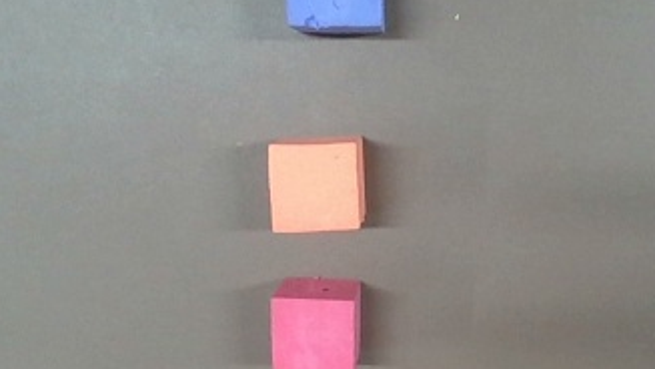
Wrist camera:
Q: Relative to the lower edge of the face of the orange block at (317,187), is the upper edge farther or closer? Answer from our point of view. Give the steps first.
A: Normal (right, down, forward): [-0.09, 0.15, -0.99]
Result: Closer
